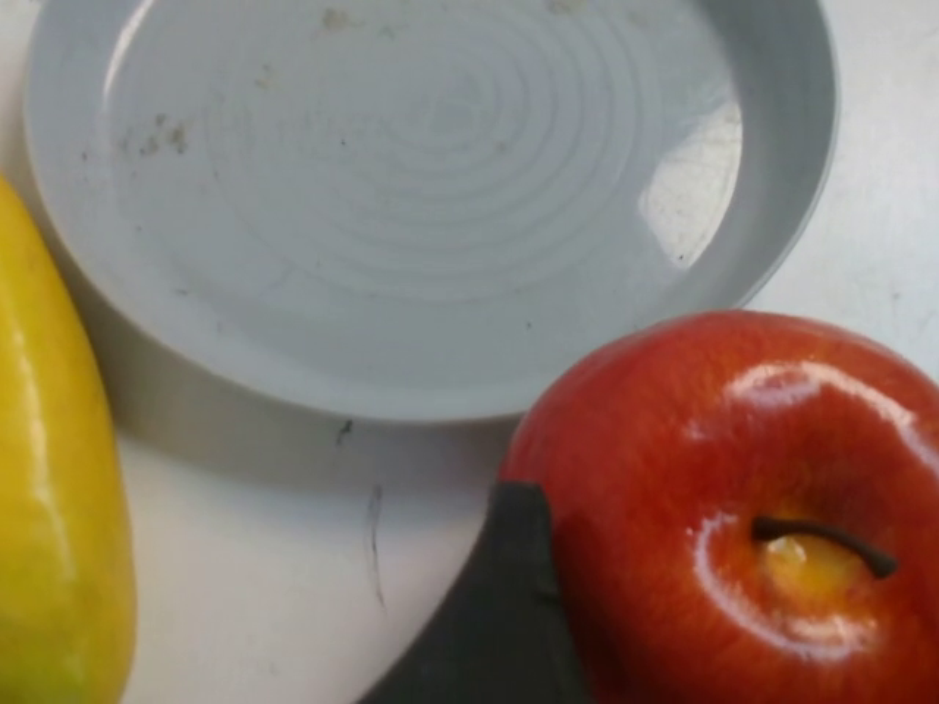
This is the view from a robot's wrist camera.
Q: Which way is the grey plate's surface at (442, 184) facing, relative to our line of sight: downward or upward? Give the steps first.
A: Normal (right, down, forward): x=-0.04, y=-0.40, z=-0.92
Result: Up
